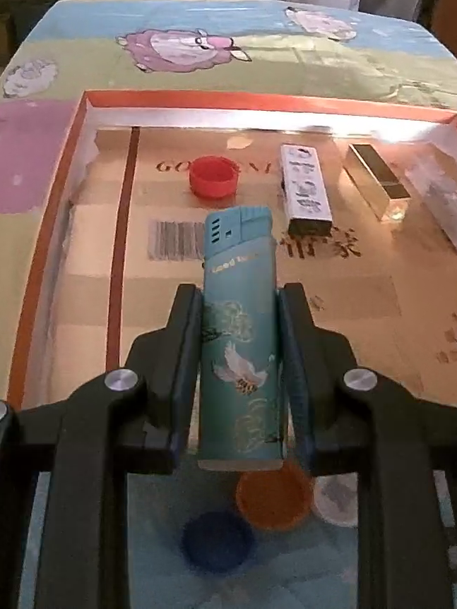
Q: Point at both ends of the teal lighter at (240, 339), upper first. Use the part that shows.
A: (239, 206) and (241, 470)
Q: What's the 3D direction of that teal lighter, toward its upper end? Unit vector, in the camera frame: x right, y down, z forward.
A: (0.00, -0.95, 0.32)
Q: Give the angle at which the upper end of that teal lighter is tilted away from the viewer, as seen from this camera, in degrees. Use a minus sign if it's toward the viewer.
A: 15
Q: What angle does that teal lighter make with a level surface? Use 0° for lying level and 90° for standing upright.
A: 13 deg
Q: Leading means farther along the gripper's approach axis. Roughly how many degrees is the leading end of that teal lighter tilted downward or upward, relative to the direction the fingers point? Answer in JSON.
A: {"direction": "up", "degrees": 40}
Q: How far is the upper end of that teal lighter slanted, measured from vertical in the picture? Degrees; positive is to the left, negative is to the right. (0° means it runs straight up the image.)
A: 1
